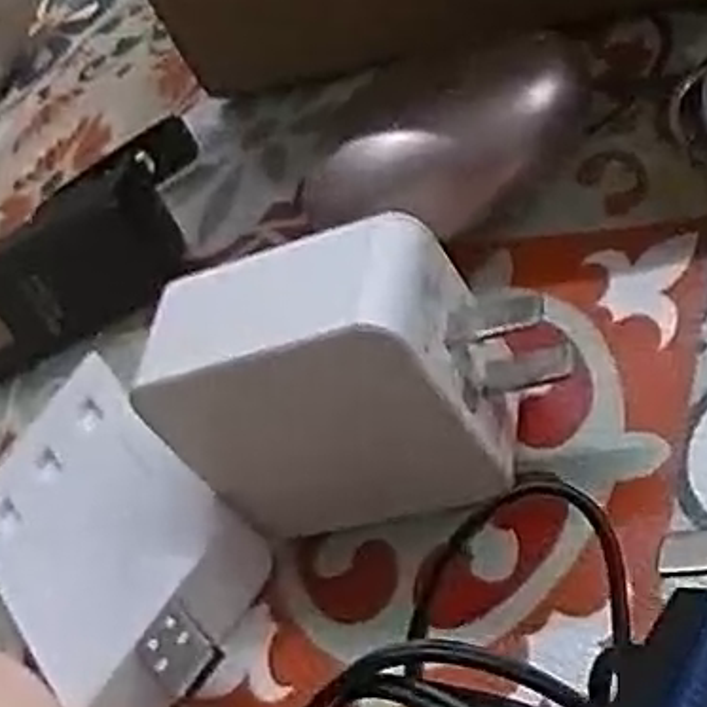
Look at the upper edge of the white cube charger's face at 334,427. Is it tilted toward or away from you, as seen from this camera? Toward me.
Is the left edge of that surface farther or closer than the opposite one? Farther.
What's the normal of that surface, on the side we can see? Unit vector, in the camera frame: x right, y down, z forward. [-0.20, 0.73, -0.65]
